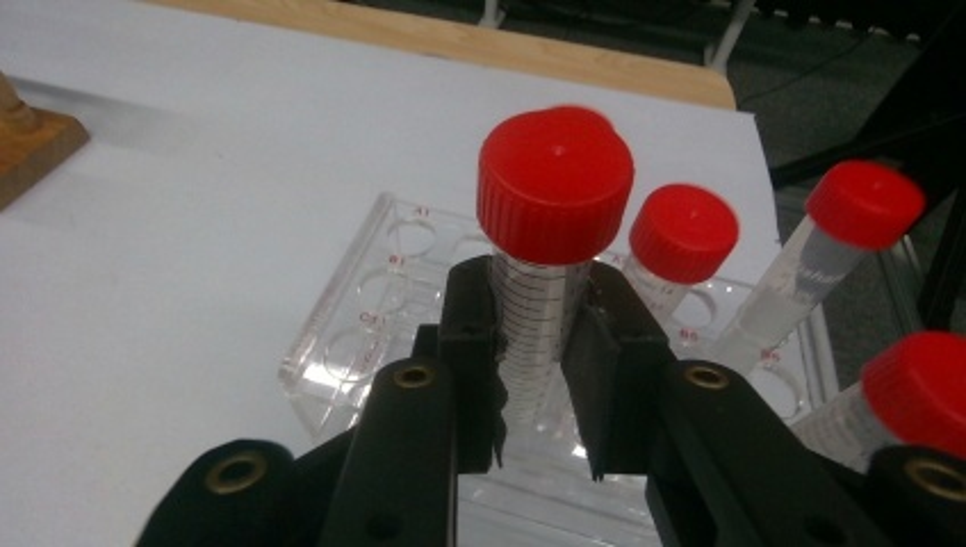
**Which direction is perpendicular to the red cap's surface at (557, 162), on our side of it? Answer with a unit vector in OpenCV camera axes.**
x=0.02, y=-0.55, z=-0.83

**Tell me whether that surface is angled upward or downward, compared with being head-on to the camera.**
upward

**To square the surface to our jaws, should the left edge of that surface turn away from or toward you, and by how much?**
turn it away from me by 1 deg

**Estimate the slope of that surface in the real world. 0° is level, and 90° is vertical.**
5 deg

